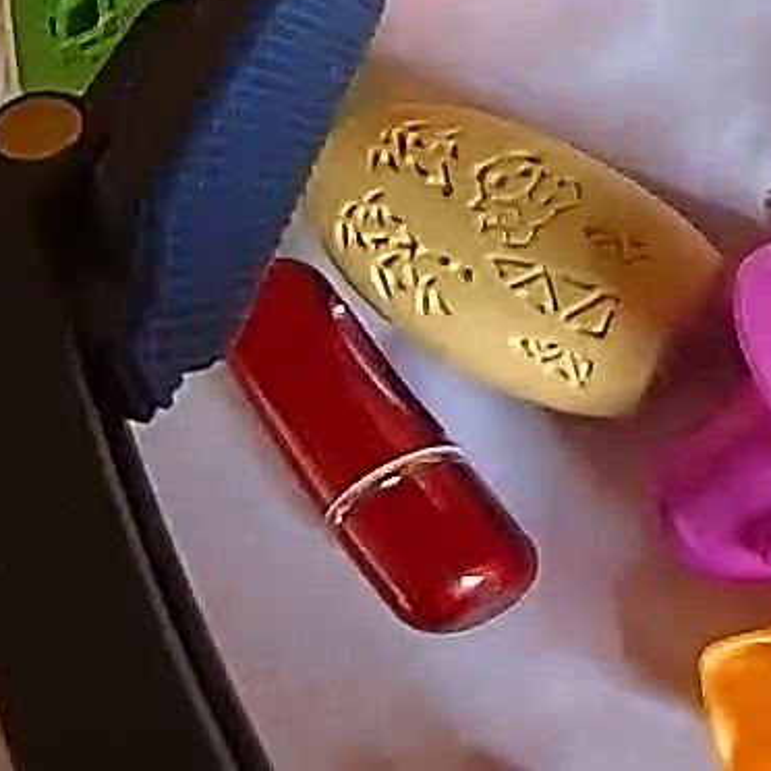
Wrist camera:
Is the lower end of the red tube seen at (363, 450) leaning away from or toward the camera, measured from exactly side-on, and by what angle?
Toward the camera by 22°
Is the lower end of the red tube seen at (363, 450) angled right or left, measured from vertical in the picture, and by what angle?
Right by 36°
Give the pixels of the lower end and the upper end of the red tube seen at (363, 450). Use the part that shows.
(492, 616) and (246, 275)
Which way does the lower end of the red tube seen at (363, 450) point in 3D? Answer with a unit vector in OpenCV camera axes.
x=0.50, y=0.77, z=-0.40
